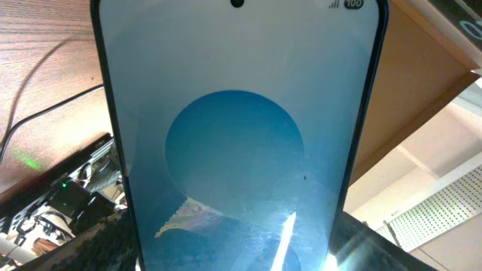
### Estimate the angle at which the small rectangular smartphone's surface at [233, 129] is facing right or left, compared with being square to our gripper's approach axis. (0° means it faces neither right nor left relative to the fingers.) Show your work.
Normal (right, down, forward): (-0.01, 0.40, -0.92)
Fingers: (0.00, -0.44, 0.90)
Result: 0°

